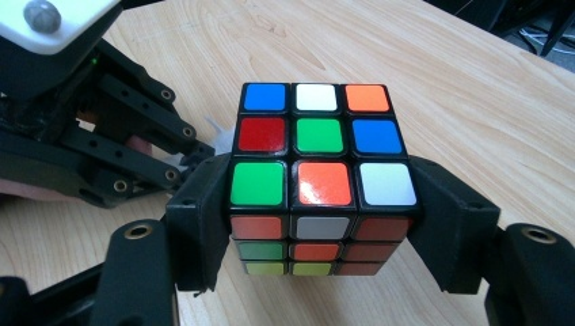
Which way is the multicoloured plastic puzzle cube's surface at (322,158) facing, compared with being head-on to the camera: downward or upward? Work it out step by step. Normal (right, down, forward): (0.03, -0.57, -0.82)
Result: upward
